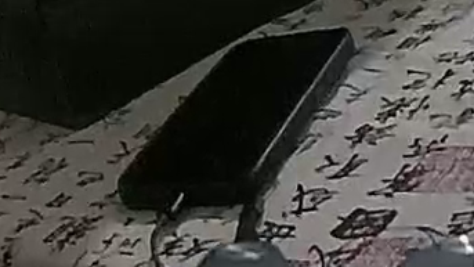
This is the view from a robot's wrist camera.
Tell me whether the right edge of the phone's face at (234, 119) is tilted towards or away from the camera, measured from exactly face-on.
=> towards
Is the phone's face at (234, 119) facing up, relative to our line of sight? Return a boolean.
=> true
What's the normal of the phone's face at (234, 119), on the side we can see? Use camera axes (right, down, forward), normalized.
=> [-0.31, -0.89, -0.35]
